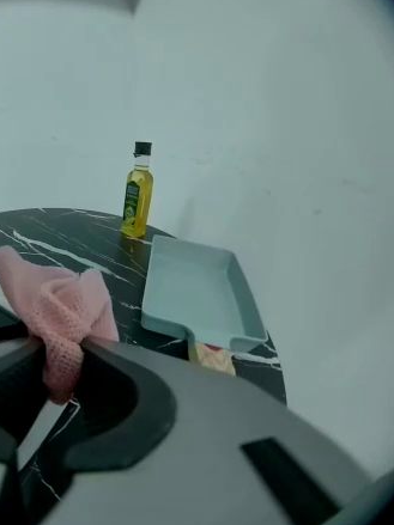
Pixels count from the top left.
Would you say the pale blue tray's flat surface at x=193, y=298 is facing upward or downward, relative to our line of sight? Up
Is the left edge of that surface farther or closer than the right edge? Closer
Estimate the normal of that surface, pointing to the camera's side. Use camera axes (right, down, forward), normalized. (0.34, -0.79, -0.51)
